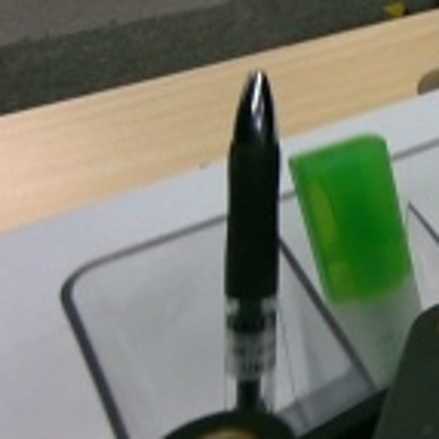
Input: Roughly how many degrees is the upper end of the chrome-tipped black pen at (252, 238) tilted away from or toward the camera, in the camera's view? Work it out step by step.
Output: Ends: upper (256, 71); lower (249, 412)
Axis, lower to upper (right, down, forward): x=0.00, y=-0.97, z=-0.24
Result: 16 deg toward.
